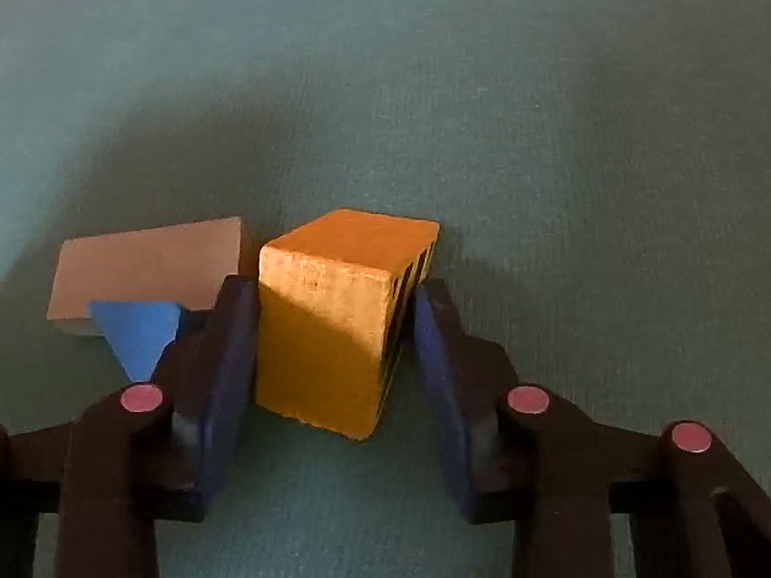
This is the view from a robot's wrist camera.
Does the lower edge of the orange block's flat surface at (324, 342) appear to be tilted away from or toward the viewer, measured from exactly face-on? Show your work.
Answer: Normal (right, down, forward): (-0.26, 0.30, -0.92)
Result: away
